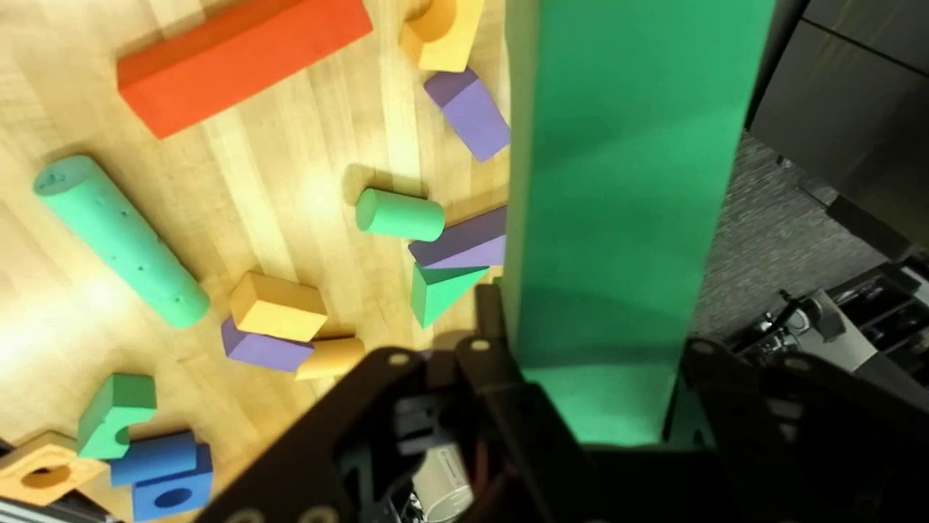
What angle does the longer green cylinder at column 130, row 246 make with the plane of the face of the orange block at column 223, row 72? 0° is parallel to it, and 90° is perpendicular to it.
3 deg
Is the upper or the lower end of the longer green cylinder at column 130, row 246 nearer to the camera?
the upper end
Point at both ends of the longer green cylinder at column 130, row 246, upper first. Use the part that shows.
column 51, row 163 and column 198, row 320
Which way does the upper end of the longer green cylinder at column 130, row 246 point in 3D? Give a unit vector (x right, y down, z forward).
x=-0.11, y=-0.62, z=-0.78
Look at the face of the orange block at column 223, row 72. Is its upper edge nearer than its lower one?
yep
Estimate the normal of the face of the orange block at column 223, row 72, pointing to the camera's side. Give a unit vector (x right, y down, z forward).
x=0.39, y=0.66, z=-0.64
